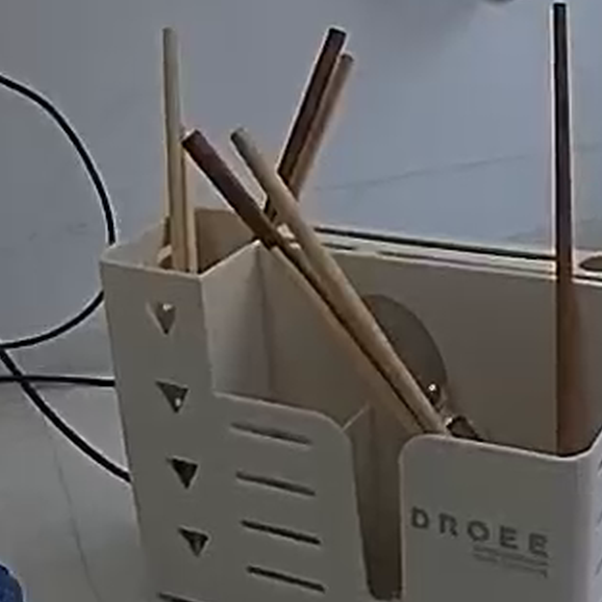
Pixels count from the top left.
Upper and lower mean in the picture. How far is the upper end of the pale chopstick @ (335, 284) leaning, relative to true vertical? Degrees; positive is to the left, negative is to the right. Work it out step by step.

Ends: upper (234, 131); lower (438, 436)
Axis, lower to upper (right, down, forward): (-0.55, -0.81, -0.19)
Up: (-0.07, -0.92, -0.38)
Result: 30

